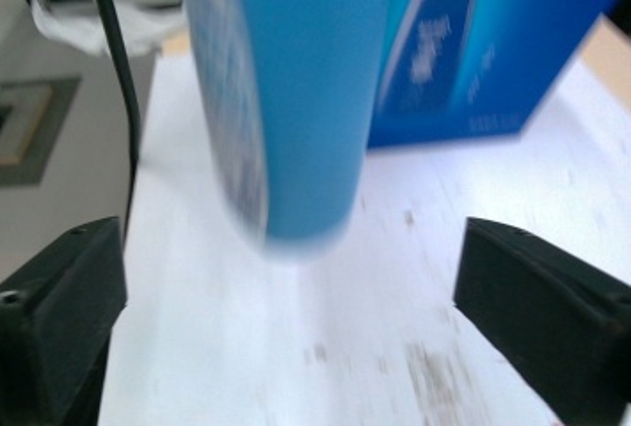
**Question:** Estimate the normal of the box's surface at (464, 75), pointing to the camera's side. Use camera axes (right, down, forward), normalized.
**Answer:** [0.14, 0.83, -0.54]

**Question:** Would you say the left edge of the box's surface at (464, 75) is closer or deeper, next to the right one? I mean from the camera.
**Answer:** closer

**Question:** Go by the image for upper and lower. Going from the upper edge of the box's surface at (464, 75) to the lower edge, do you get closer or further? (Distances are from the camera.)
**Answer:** further

